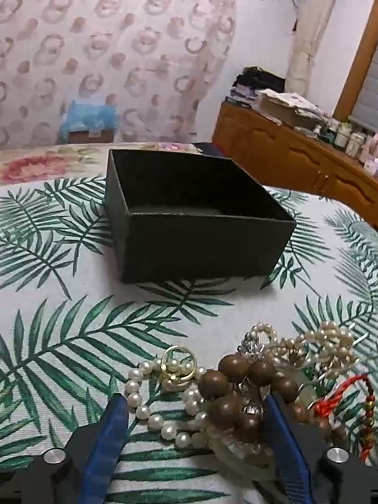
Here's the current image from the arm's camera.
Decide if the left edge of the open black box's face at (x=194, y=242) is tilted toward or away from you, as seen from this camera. toward
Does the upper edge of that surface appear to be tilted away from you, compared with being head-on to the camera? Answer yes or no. no
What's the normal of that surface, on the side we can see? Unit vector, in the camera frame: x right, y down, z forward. (0.30, 0.63, -0.72)
